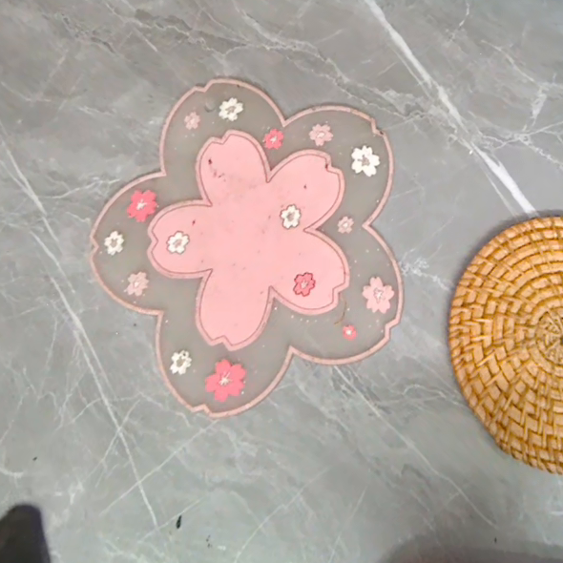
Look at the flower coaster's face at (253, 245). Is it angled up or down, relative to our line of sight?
Up

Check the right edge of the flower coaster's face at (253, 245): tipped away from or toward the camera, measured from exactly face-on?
Toward

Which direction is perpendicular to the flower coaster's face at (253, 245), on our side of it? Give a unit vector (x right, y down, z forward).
(-0.15, -0.14, -0.98)

